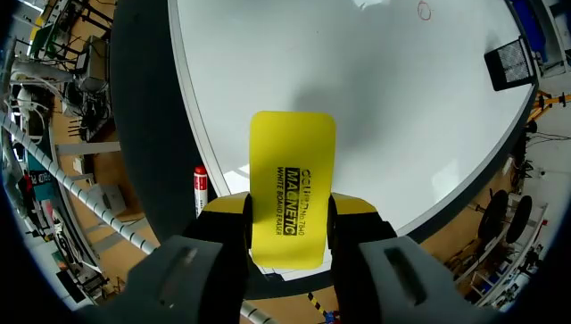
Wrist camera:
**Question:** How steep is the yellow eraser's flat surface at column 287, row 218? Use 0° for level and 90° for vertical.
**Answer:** 2 degrees.

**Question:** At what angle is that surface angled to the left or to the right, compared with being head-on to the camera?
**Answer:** Left by 2 degrees.

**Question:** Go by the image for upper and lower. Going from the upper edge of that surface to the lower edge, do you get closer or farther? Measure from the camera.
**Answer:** Farther.

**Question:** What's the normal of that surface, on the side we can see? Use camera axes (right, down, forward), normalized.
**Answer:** x=-0.04, y=0.20, z=-0.98

